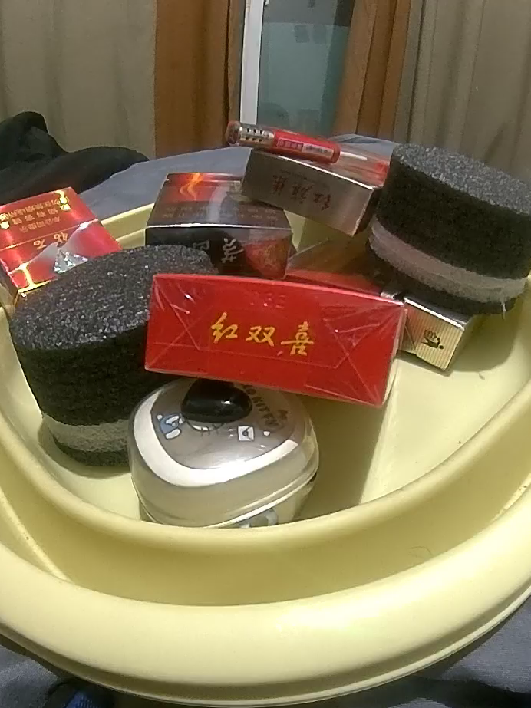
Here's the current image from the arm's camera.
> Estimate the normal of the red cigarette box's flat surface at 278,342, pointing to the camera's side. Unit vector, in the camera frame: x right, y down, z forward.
x=-0.27, y=0.14, z=-0.95
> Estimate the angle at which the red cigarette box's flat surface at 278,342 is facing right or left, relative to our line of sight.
14 deg left.
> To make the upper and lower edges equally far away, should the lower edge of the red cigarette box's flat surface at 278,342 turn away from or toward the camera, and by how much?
Turn it 7 deg toward the camera.
